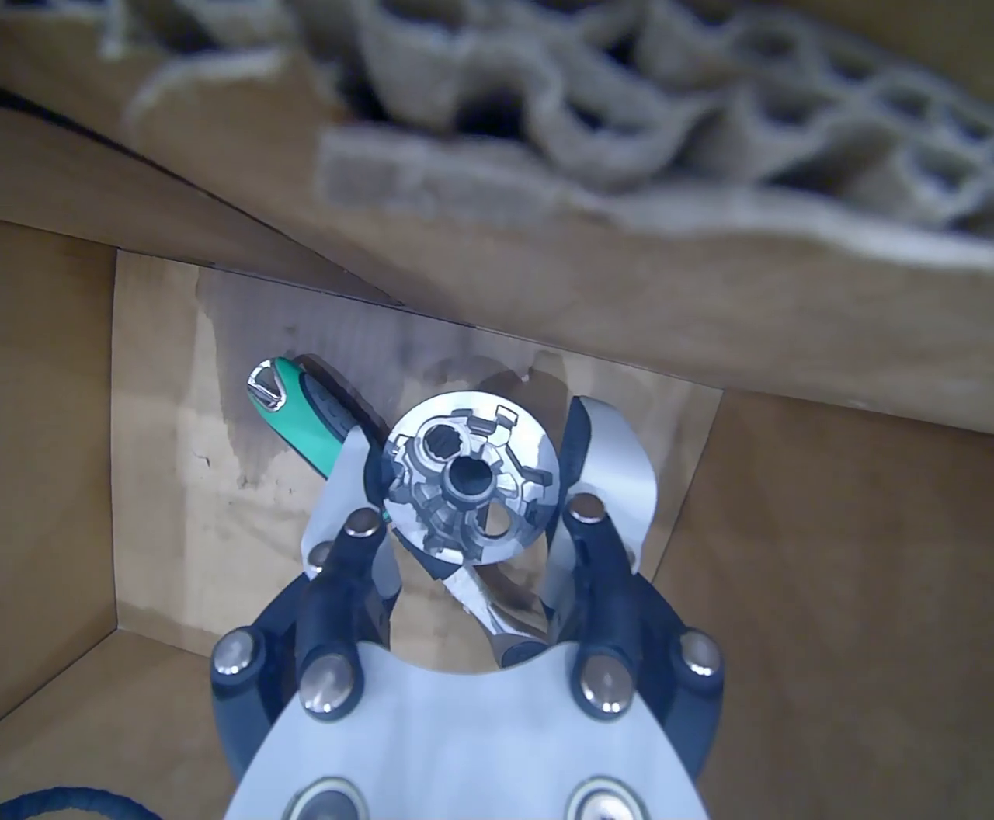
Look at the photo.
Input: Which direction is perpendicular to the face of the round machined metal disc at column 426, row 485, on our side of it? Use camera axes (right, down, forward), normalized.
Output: (-0.07, -0.02, -1.00)
